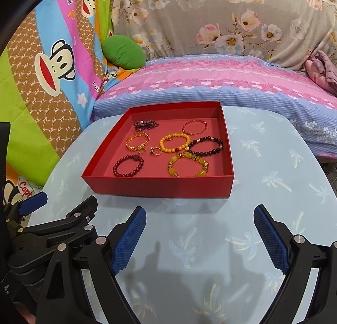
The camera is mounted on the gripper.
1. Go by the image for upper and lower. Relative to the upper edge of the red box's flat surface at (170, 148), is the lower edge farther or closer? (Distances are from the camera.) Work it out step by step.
Normal (right, down, forward): [-0.19, -0.71, -0.68]
Result: Closer.
